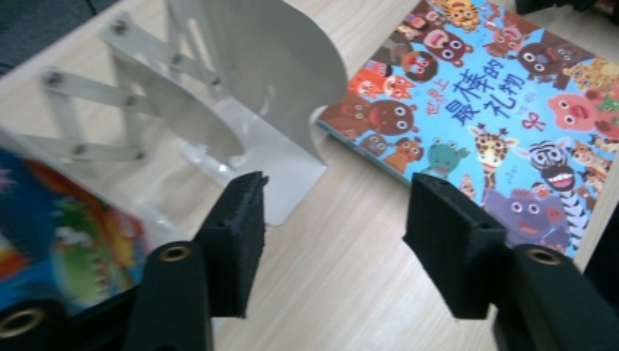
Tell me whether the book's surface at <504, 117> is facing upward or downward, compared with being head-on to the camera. upward
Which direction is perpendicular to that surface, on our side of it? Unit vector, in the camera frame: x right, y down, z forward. (0.03, -0.37, -0.93)
